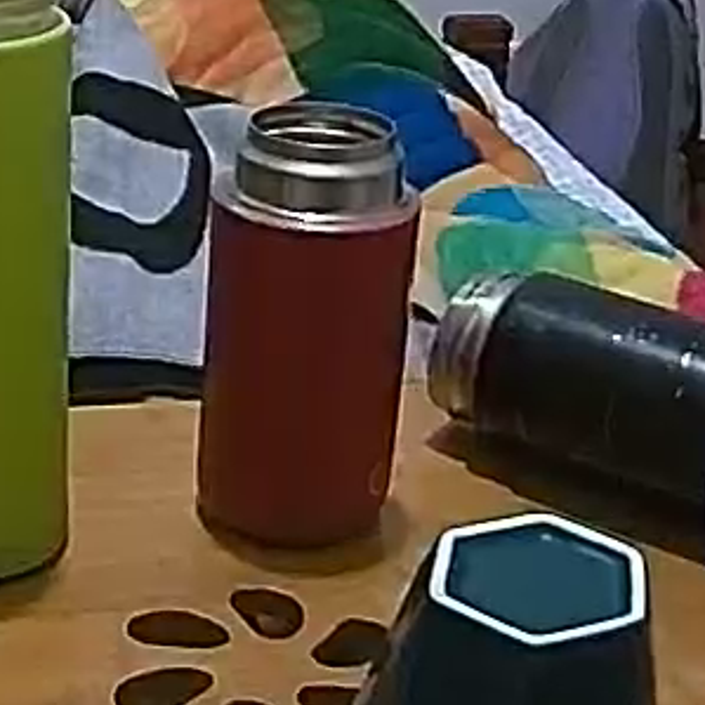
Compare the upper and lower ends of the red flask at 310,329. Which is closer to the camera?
upper
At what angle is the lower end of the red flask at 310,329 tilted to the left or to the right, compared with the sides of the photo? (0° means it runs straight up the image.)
left by 6°
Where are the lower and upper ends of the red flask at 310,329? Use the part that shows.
284,558 and 333,99
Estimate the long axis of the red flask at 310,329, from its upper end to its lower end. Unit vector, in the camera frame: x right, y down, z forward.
[-0.10, 0.92, 0.39]
